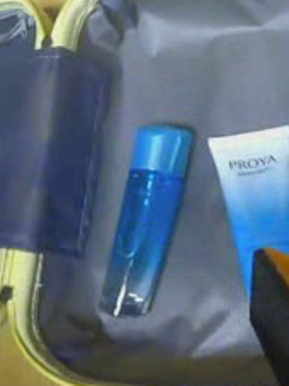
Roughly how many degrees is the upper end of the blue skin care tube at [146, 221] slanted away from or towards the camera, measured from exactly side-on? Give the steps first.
Ends: upper [166, 124]; lower [123, 317]
Axis, lower to upper (right, down, forward): x=0.18, y=-0.98, z=-0.05
Result: Towards the camera by 6 degrees.
